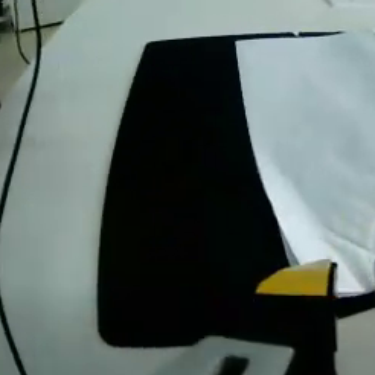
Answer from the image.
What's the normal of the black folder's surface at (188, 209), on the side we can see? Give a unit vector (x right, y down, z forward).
x=-0.19, y=-0.61, z=-0.77
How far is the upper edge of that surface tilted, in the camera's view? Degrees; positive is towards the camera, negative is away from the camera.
-35
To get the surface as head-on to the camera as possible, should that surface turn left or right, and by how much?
Turn it 14 deg right
